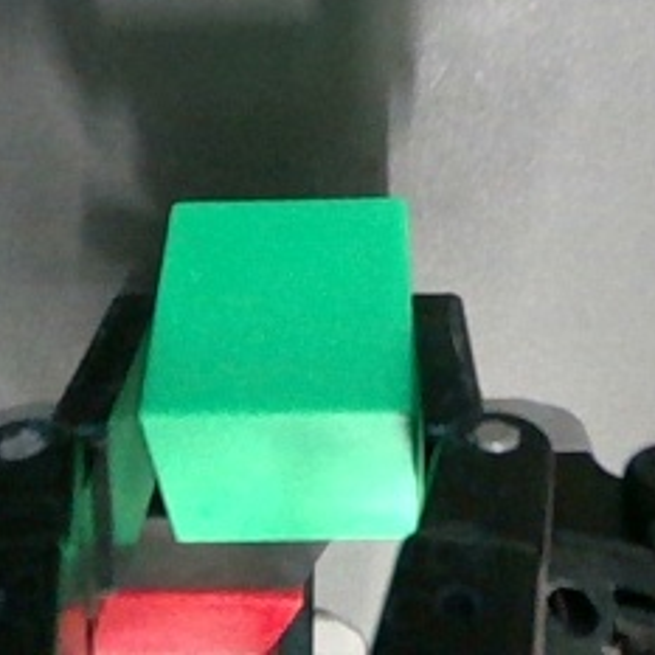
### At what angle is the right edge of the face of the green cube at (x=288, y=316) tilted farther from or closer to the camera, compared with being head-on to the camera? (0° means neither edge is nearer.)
Closer by 4°

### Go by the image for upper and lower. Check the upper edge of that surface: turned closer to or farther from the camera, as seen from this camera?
Farther

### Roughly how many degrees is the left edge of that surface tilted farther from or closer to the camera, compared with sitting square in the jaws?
Closer by 1°

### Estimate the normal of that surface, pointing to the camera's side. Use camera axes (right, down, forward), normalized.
[-0.03, -0.56, -0.83]

